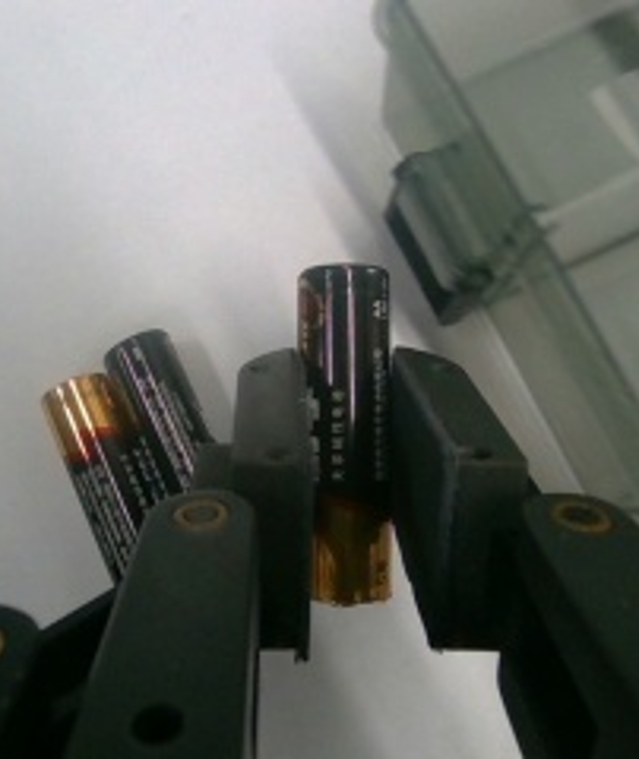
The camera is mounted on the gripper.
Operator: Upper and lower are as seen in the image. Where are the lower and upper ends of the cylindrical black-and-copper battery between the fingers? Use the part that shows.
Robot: 354,602 and 342,266
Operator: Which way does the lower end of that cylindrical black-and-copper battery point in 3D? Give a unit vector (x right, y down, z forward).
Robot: x=0.03, y=0.98, z=-0.18
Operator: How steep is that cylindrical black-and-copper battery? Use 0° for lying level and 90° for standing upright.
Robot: 0 deg.
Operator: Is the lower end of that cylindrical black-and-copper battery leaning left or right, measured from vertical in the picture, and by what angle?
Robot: 2 deg right.
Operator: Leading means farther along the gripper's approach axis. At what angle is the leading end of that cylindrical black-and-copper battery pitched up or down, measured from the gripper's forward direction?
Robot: 61 deg up.
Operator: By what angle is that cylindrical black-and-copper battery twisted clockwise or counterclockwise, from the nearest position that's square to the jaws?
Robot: 2 deg counterclockwise.
